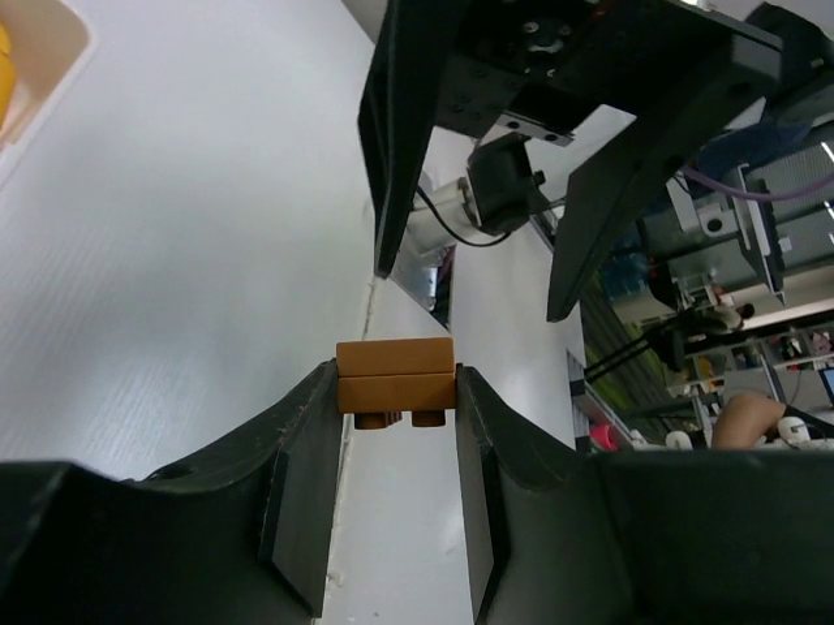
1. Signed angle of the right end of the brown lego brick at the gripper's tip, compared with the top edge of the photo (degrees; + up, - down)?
4
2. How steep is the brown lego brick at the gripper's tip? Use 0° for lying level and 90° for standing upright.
57°
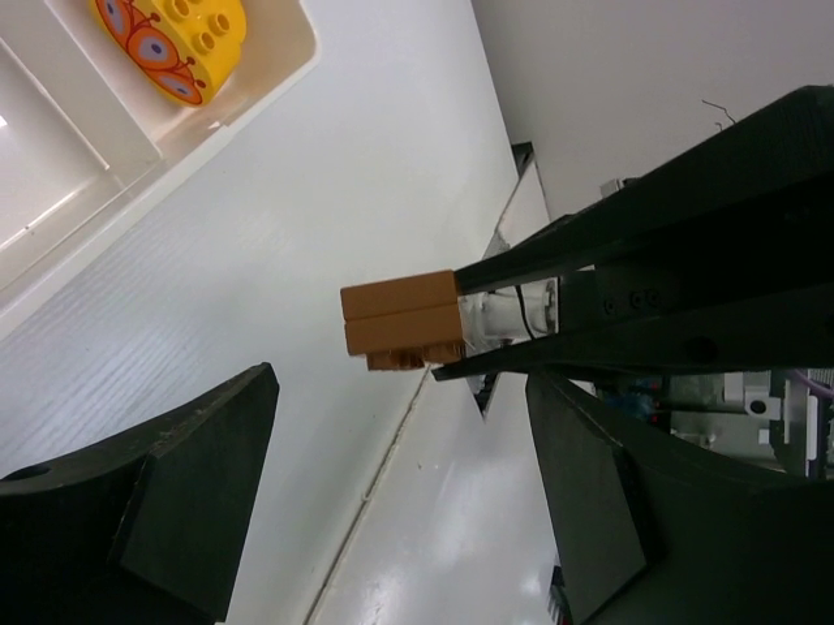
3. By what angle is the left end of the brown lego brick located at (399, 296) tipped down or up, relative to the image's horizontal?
8° down
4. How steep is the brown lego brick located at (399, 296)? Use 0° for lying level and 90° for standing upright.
67°
